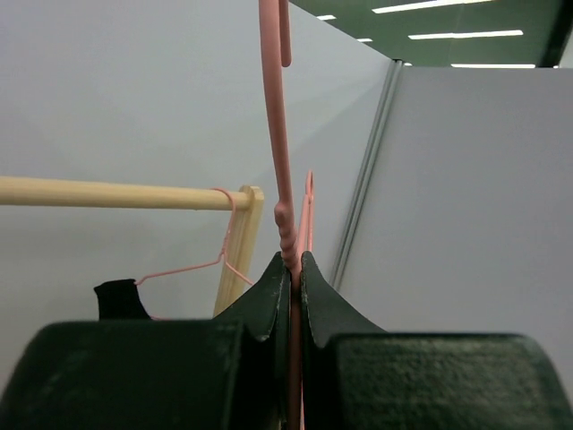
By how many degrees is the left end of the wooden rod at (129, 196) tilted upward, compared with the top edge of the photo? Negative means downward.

2

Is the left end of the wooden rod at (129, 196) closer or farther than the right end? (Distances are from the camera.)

Closer

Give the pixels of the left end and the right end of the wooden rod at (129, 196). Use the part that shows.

(0, 191) and (230, 200)

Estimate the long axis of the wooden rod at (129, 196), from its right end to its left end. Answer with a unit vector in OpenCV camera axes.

x=-0.75, y=0.00, z=-0.66

